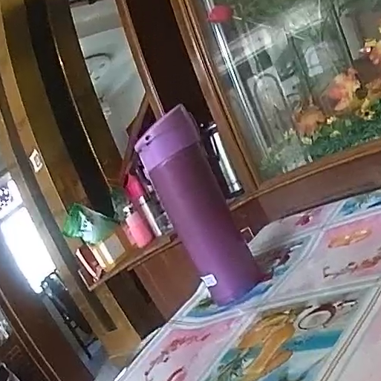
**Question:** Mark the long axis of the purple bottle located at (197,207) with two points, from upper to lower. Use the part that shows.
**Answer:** (158,116) and (242,296)

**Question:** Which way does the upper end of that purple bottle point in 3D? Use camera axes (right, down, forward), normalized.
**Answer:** x=-0.47, y=-0.88, z=-0.01

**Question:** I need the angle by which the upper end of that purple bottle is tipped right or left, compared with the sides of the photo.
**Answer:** Left by 25°.

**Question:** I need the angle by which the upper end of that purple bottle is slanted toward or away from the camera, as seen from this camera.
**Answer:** Toward the camera by 3°.

